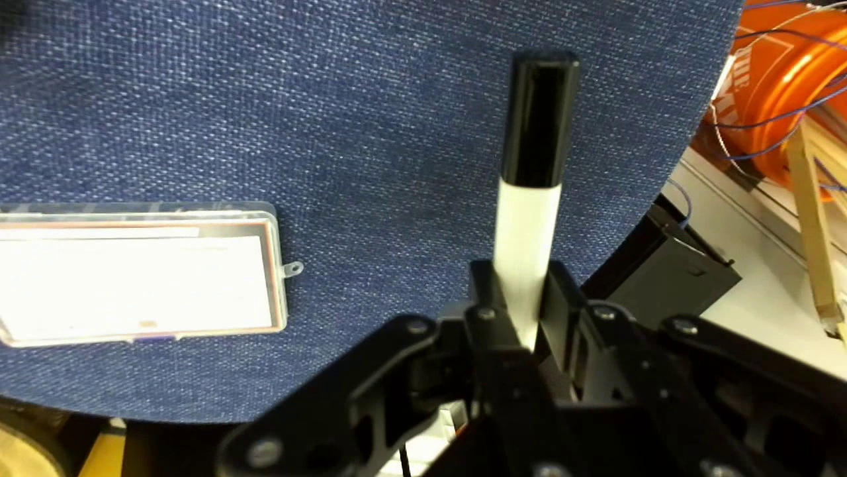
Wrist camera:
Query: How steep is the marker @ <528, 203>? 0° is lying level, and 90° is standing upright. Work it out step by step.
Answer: Ends: upper <542, 51>; lower <515, 347>
Axis, lower to upper (right, down, forward): x=-0.01, y=-0.89, z=-0.45
Up: x=0.17, y=0.60, z=-0.78
Result: 11 deg.
